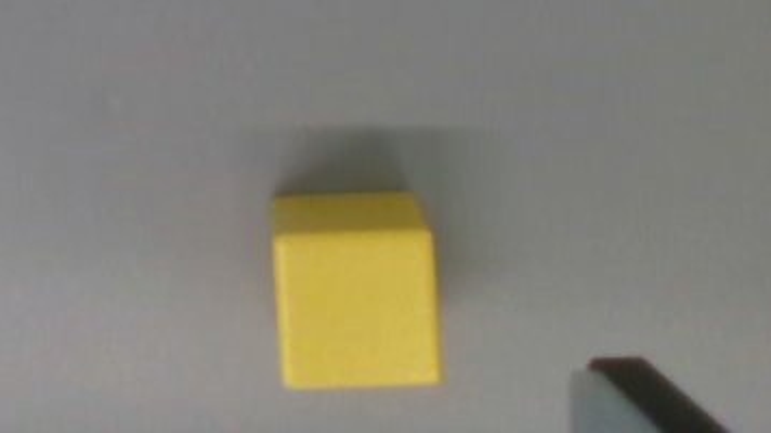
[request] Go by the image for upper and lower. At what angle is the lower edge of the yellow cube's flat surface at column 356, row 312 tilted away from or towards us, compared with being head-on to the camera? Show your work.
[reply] Normal (right, down, forward): x=0.11, y=0.24, z=-0.96
Result: 18° away
